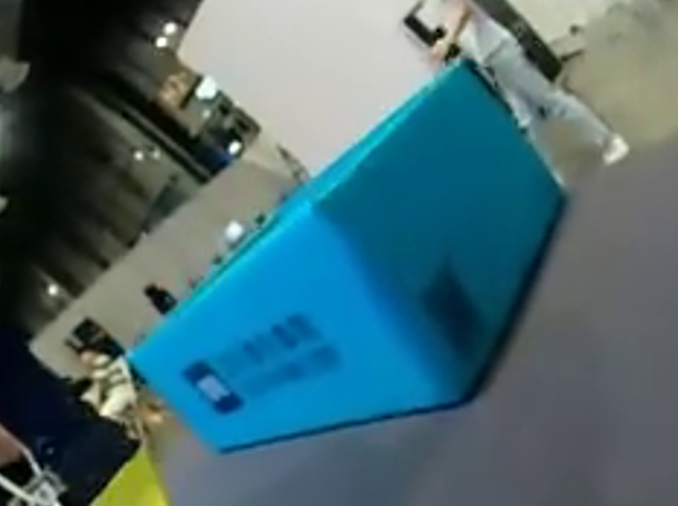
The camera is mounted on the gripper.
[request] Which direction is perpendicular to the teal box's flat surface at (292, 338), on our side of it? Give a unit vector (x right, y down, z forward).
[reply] (-0.49, 0.53, -0.69)
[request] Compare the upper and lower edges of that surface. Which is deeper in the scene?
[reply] the lower edge
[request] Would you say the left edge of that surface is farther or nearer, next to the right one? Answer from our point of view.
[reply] farther
